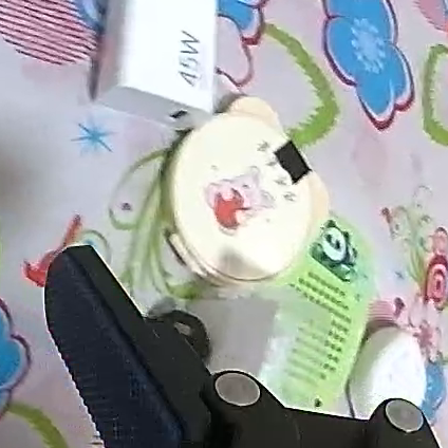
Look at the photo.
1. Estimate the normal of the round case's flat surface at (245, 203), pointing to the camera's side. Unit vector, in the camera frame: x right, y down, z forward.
[0.48, -0.20, -0.85]
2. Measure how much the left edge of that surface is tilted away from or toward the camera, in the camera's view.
31° toward
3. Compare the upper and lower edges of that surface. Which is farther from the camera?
upper
